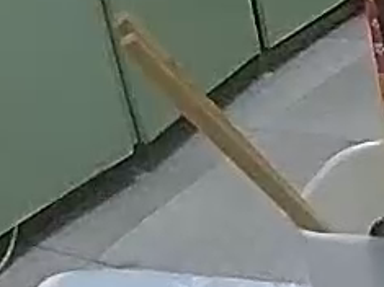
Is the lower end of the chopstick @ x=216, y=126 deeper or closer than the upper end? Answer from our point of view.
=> deeper
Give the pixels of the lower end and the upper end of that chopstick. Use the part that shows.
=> x=321, y=231 and x=114, y=19
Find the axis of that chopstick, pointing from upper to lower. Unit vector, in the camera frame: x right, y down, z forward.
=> [0.66, 0.64, 0.40]
